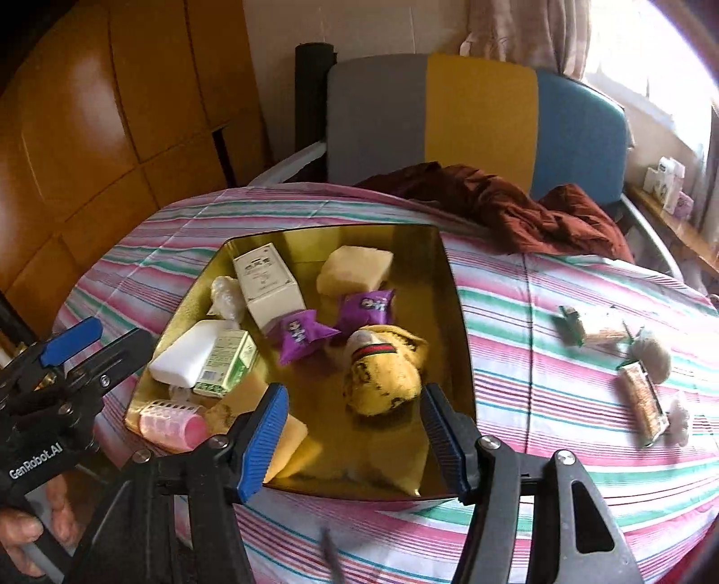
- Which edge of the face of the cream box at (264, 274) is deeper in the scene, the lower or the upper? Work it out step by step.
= Normal (right, down, forward): x=-0.09, y=-0.75, z=-0.66
Result: the upper edge
